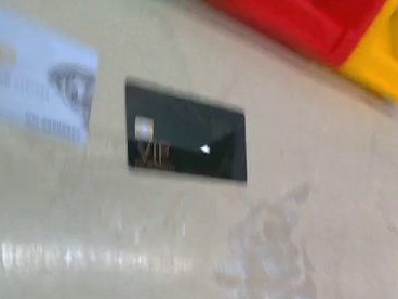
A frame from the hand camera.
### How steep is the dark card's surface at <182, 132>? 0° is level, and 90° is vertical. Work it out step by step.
Normal (right, down, forward): (0.50, -0.22, -0.84)
Up: (0.50, -0.23, -0.83)
Result: 0 degrees

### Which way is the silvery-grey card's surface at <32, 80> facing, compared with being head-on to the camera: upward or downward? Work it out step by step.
Normal (right, down, forward): (0.50, -0.22, -0.83)
Result: Upward

